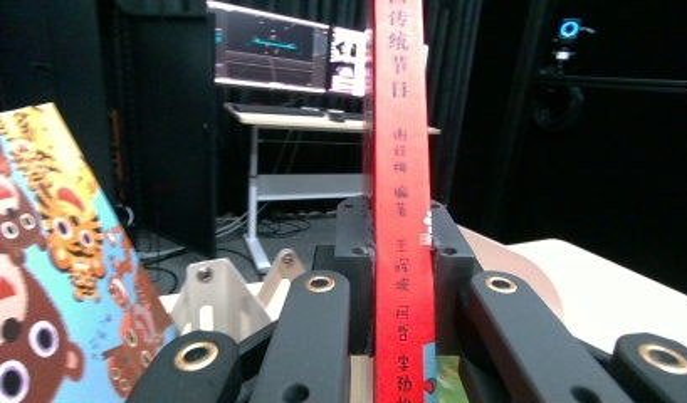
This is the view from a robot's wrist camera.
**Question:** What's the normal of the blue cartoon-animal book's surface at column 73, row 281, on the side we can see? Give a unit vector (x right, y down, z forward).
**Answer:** x=0.93, y=-0.32, z=0.17

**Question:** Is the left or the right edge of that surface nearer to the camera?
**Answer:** the left edge

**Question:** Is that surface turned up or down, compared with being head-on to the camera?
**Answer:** up

